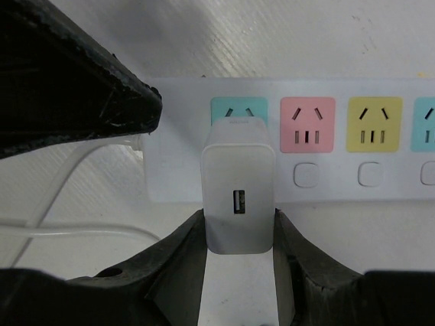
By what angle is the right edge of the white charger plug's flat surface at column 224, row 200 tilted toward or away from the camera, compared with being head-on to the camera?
toward by 4 degrees
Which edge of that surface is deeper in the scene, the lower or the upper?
lower
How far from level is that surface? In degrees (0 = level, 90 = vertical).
3 degrees
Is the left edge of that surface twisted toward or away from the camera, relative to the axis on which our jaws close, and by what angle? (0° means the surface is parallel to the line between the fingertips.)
toward by 2 degrees
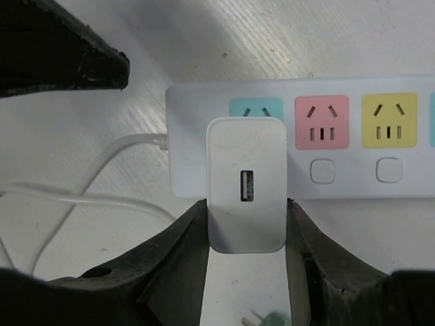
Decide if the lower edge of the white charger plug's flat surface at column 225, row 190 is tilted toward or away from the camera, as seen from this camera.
away
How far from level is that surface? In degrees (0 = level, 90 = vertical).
7 degrees
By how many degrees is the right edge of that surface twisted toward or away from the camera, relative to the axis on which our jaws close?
away by 2 degrees
